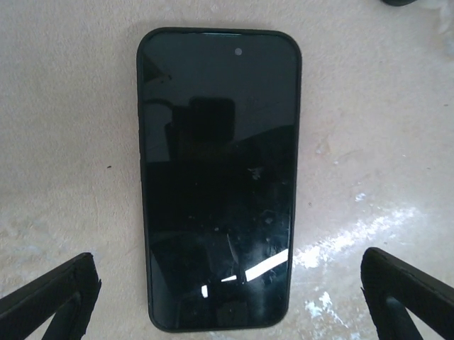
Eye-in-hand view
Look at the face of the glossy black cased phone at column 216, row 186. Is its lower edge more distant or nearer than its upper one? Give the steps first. Normal (right, down, forward): [0.12, 0.14, -0.98]
Result: More distant.
